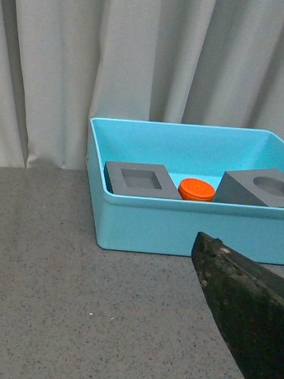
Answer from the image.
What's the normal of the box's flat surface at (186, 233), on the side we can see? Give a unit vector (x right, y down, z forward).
x=0.16, y=0.65, z=-0.74
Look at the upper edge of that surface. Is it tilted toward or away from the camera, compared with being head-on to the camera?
Toward.
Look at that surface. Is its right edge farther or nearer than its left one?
Farther.
